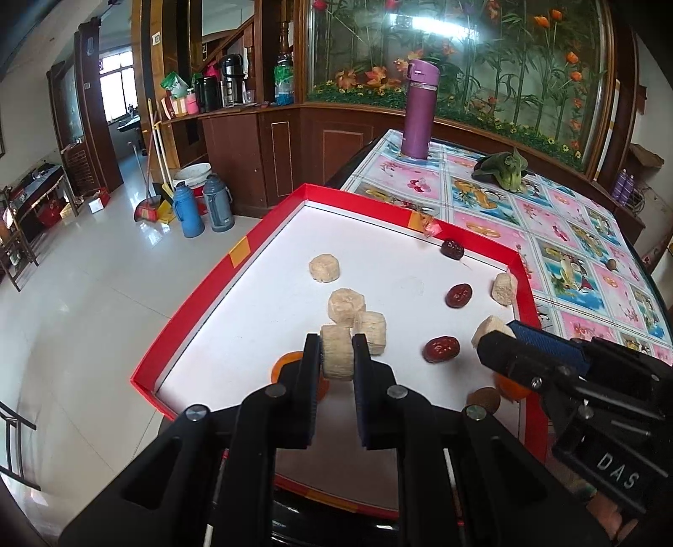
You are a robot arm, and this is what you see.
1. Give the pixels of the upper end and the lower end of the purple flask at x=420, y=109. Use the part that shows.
x=424, y=60 and x=415, y=158
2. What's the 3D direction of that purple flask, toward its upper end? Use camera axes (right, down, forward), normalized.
[-0.01, -0.71, -0.70]
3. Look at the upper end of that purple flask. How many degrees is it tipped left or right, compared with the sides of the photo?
6 deg right
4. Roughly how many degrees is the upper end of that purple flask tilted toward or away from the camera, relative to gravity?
1 deg toward
